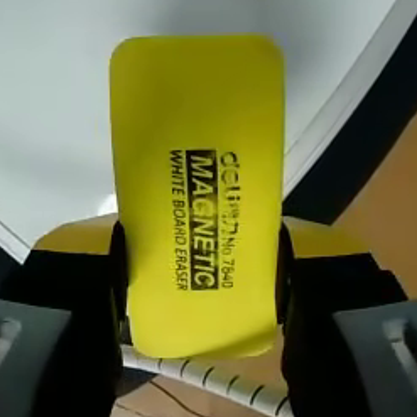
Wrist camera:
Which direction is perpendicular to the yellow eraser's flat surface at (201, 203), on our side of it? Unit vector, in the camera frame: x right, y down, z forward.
(0.00, 0.36, -0.93)

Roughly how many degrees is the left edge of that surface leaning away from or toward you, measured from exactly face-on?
1° away from me

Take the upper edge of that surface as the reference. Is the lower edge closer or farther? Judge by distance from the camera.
farther

